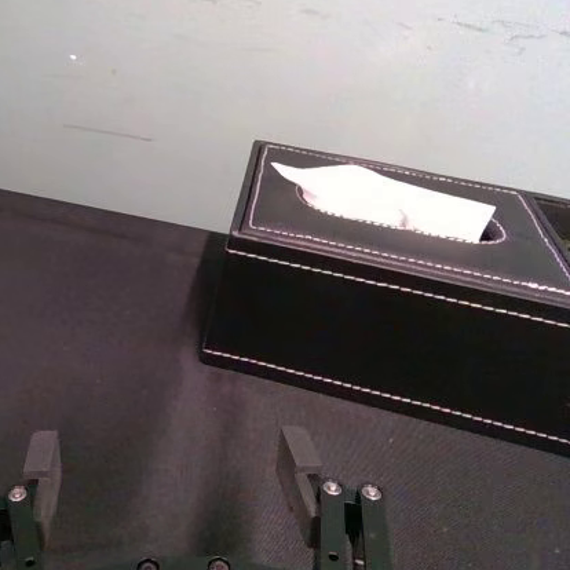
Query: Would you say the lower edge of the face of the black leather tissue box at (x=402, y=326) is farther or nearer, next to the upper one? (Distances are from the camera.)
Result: Farther
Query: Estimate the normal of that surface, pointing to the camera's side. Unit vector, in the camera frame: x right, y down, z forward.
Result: x=-0.06, y=0.60, z=-0.80
